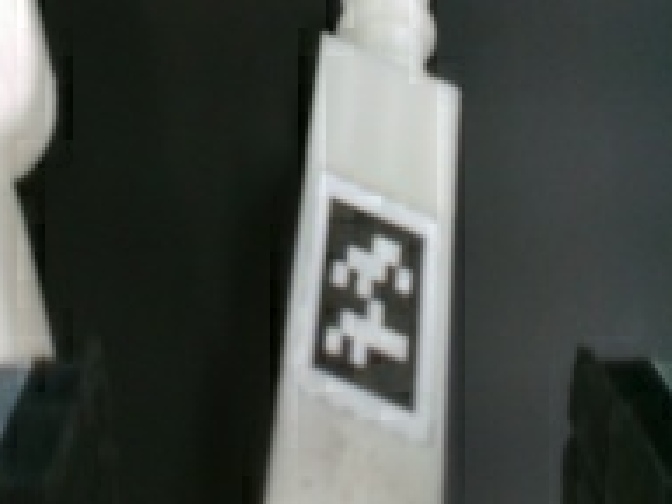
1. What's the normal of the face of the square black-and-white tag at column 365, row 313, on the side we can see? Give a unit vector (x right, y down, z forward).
x=0.12, y=-0.32, z=-0.94
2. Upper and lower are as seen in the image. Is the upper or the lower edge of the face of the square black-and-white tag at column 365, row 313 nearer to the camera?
the lower edge
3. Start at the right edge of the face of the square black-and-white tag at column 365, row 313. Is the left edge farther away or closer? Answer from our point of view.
closer
